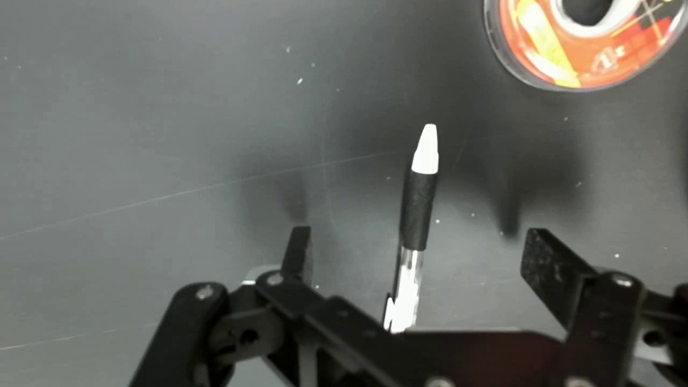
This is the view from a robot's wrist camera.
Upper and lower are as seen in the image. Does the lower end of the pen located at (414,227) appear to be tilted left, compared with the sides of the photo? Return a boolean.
true

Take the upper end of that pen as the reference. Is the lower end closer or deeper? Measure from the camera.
deeper

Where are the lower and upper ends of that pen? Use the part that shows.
(399,334) and (430,124)

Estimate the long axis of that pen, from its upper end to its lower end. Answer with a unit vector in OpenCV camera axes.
[-0.08, 0.95, 0.32]

